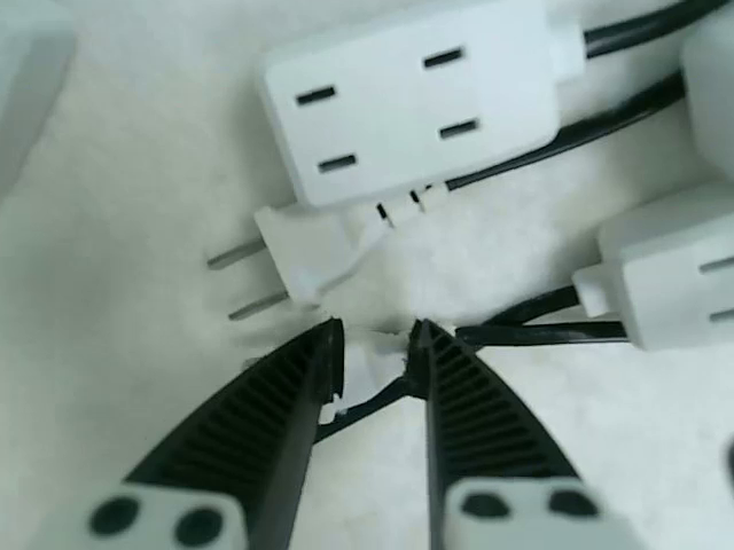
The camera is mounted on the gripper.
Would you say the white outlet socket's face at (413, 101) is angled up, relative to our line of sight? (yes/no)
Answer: No
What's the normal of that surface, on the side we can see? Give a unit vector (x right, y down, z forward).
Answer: x=-0.02, y=0.52, z=-0.85
